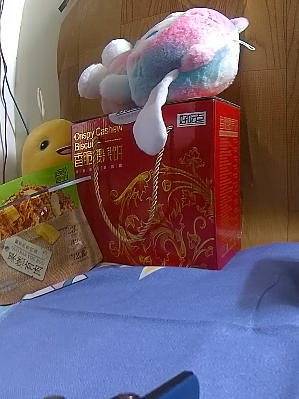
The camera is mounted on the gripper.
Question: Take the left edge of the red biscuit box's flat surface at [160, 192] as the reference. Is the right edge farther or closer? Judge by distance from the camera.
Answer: closer

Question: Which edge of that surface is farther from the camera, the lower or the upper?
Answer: the lower edge

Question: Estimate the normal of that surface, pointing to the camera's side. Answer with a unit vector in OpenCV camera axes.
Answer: [-0.51, 0.15, -0.85]

